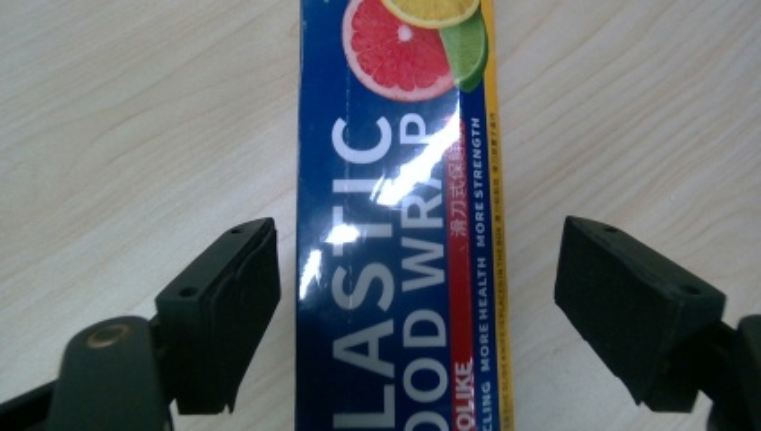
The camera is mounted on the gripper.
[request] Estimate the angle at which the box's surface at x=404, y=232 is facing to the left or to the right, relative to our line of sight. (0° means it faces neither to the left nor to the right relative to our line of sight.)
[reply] to the right by 7°
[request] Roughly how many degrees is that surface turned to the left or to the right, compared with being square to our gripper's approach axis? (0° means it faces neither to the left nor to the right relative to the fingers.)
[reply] to the right by 4°
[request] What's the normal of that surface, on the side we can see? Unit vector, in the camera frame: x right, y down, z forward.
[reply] (0.06, -0.10, -0.99)
